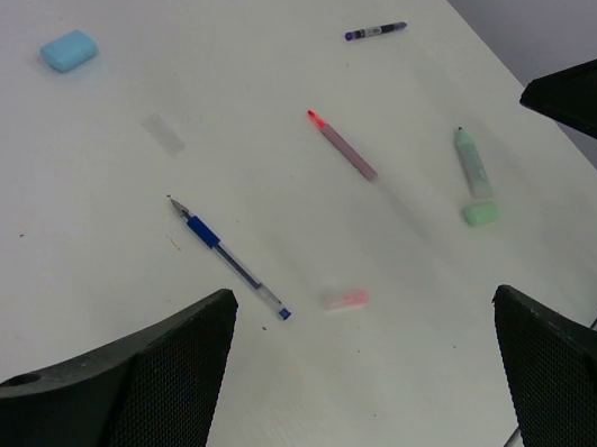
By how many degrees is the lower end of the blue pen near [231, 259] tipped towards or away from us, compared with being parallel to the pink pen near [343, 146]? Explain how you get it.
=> Ends: lower [288, 317]; upper [170, 198]
Axis, upper to lower (right, down, forward): x=0.69, y=0.71, z=-0.11
Other ends: lower [376, 180]; upper [308, 111]
Other axis, upper to lower: x=0.67, y=0.71, z=-0.20
Result: away by 5 deg
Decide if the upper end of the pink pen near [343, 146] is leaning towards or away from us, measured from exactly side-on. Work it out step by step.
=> Ends: upper [308, 111]; lower [376, 180]
Axis, lower to upper (right, down, forward): x=-0.67, y=-0.71, z=0.20
Result: away
